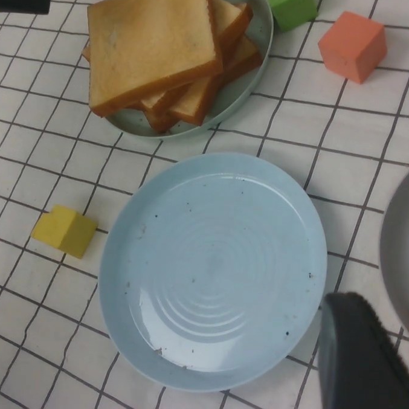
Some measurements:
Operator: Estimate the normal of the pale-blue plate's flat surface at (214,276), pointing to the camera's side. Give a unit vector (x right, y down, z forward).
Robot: (-0.38, -0.37, -0.85)
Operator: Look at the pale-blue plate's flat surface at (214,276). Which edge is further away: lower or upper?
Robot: upper
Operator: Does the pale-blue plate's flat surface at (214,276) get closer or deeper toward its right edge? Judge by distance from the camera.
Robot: closer
